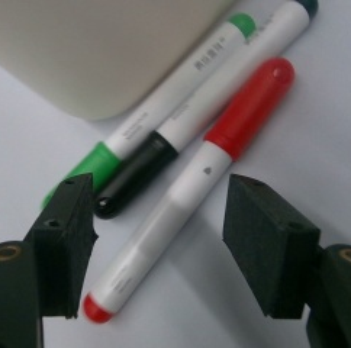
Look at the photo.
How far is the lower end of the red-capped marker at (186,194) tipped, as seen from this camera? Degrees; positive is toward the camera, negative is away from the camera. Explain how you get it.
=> Ends: lower (91,320); upper (286,60)
Axis, upper to lower (right, down, forward): x=-0.59, y=0.80, z=-0.08
Result: 3
